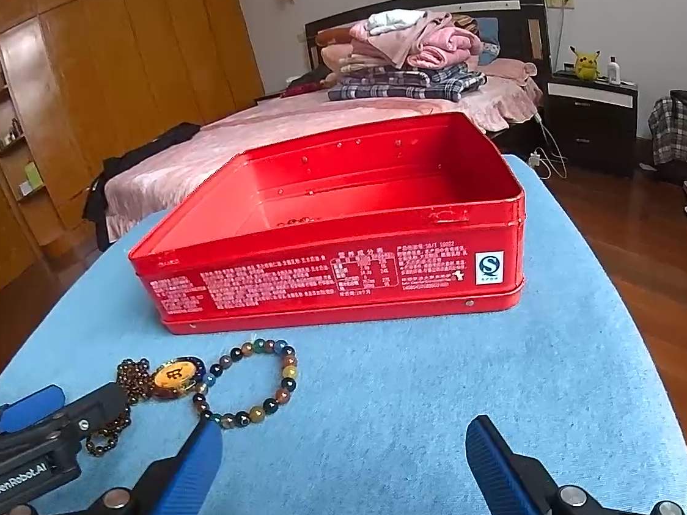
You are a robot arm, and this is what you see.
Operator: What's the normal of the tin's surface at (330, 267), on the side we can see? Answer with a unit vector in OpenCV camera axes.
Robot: (-0.14, 0.53, -0.84)
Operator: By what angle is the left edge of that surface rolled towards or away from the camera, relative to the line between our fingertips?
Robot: away by 8 degrees
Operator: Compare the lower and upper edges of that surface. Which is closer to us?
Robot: upper
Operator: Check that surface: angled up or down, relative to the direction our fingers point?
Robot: down
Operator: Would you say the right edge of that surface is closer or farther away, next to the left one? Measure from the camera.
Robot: closer
